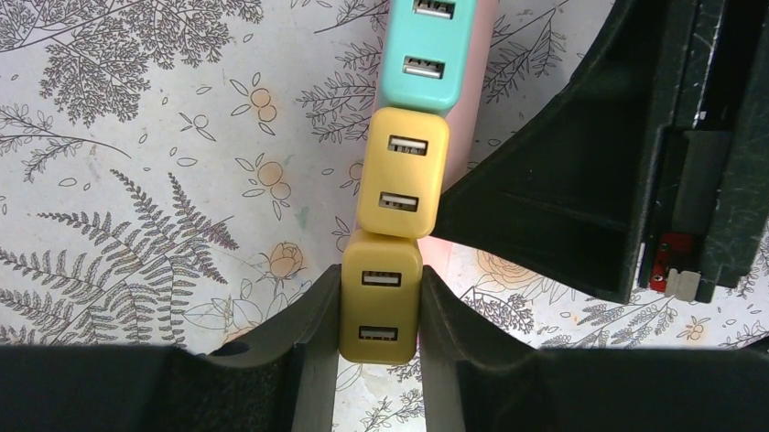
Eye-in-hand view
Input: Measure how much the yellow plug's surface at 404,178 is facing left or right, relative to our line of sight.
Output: 0°
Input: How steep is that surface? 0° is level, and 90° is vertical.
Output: 4°
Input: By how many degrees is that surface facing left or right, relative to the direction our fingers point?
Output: 3° left
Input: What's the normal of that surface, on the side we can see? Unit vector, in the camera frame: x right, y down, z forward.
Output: x=-0.05, y=0.11, z=-0.99
